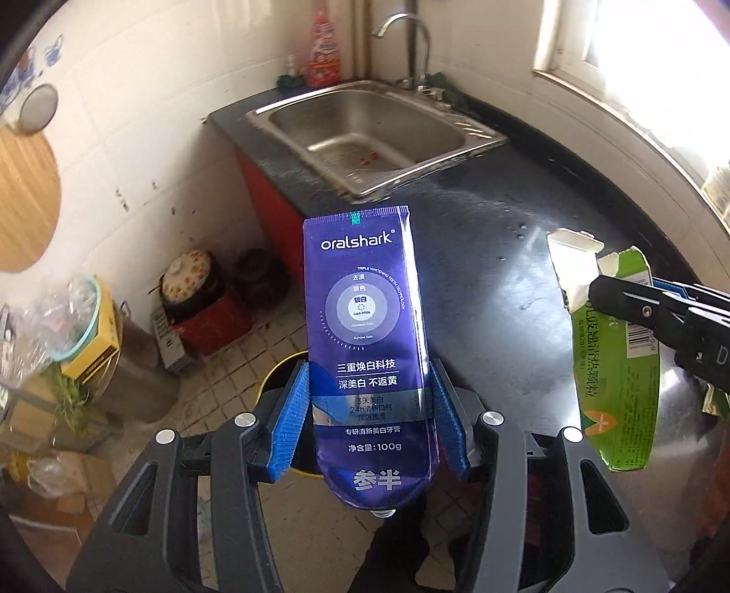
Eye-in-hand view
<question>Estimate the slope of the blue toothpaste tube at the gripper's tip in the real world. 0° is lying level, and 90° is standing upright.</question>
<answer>14 degrees</answer>
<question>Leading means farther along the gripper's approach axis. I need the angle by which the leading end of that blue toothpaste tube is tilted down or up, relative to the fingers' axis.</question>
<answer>58 degrees up</answer>
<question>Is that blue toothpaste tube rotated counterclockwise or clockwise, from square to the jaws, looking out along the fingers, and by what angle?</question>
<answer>5 degrees counterclockwise</answer>
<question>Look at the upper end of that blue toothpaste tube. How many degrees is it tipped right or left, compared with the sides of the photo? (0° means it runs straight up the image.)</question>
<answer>4 degrees left</answer>
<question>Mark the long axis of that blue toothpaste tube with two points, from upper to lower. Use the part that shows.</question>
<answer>(357, 208) and (380, 509)</answer>
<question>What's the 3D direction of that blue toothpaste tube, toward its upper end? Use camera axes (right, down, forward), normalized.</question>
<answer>(-0.07, -0.95, 0.29)</answer>
